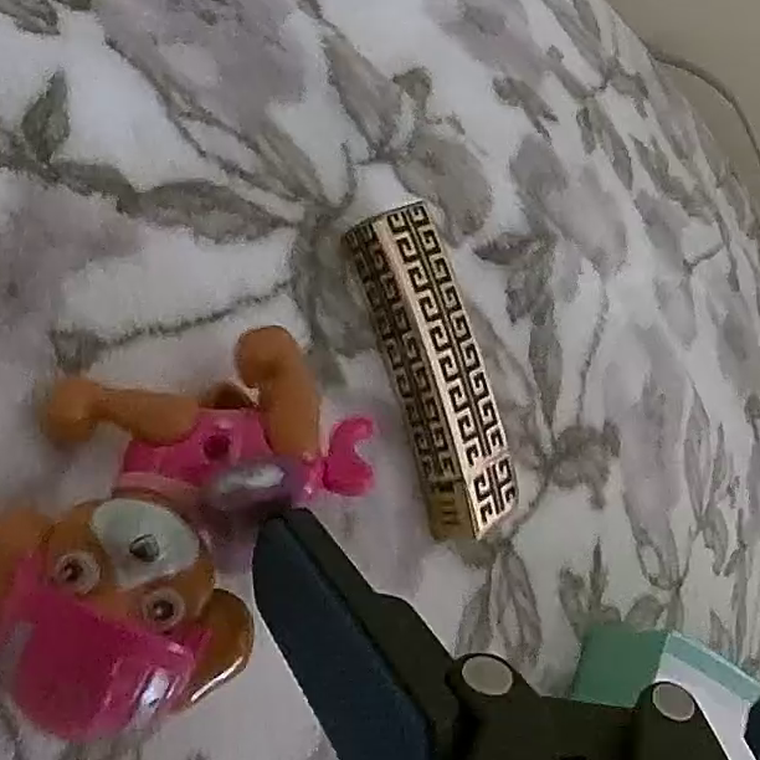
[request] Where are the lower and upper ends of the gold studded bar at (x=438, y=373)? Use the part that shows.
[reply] (x=480, y=538) and (x=382, y=213)
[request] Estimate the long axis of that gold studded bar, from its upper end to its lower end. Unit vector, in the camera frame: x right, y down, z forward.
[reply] (0.32, 0.94, 0.07)
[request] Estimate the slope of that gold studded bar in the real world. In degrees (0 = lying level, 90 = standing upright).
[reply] 0 degrees
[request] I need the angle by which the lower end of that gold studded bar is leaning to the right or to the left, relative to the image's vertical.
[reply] right by 17 degrees
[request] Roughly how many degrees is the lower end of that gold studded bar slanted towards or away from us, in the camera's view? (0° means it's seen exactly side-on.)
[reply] away by 5 degrees
